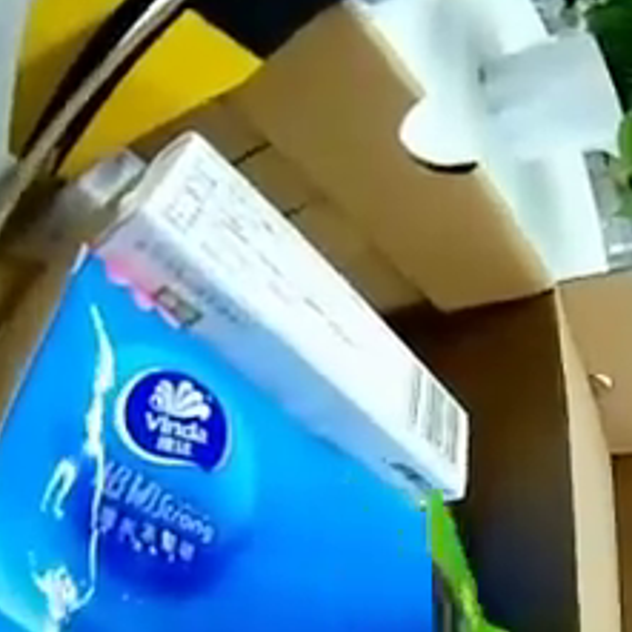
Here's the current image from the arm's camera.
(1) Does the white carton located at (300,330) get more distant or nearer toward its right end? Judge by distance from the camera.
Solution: More distant.
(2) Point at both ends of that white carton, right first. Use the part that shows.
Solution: (471,486) and (127,187)
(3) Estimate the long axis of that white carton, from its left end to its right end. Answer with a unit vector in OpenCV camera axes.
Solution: [0.63, 0.61, 0.48]
